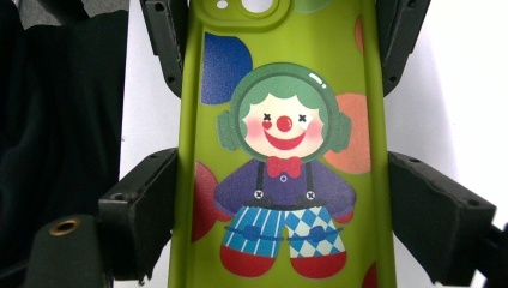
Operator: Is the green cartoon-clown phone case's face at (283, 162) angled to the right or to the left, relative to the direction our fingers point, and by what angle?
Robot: 2 degrees left
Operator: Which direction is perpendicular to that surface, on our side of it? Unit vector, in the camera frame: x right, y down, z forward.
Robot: (-0.02, -0.20, -0.98)
